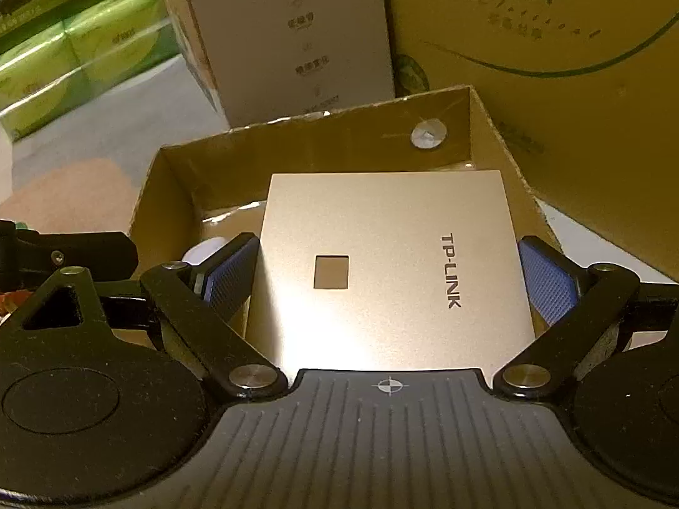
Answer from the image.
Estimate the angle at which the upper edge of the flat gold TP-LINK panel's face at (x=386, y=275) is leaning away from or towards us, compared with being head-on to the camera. Away from us by 28°.
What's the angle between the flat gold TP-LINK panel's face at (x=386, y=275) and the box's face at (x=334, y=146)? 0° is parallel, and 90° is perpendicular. 81°.
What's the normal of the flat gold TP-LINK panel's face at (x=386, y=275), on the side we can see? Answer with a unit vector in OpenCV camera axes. x=-0.09, y=-0.50, z=-0.86
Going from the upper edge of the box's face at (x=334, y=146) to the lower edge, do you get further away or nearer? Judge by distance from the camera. Further away.
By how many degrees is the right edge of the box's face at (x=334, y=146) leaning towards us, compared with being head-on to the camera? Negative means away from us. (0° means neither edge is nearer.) -5
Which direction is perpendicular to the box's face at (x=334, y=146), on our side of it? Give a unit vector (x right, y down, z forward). x=0.09, y=0.76, z=-0.64
